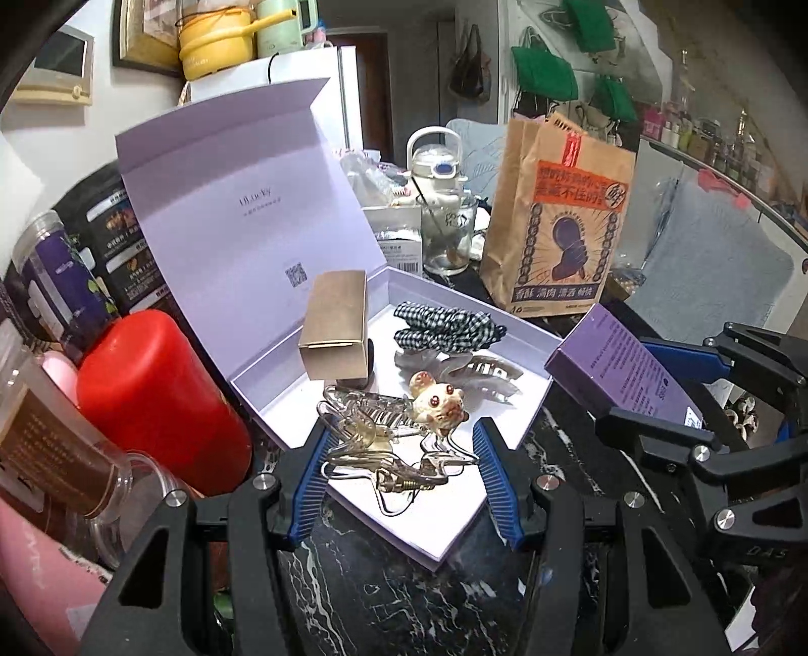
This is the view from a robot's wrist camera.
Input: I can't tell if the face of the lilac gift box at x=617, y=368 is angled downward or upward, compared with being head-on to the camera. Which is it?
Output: Upward
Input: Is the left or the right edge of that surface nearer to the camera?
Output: The left edge
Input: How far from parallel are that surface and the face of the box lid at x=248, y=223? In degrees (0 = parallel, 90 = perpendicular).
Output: 49°
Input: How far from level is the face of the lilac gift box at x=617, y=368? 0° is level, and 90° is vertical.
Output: 11°
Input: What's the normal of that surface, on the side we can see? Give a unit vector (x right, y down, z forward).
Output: [0.10, -0.61, -0.78]
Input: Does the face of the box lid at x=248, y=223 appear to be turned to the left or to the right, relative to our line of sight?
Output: To the right
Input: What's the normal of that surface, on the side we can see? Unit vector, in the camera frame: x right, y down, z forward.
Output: [0.67, -0.01, -0.74]
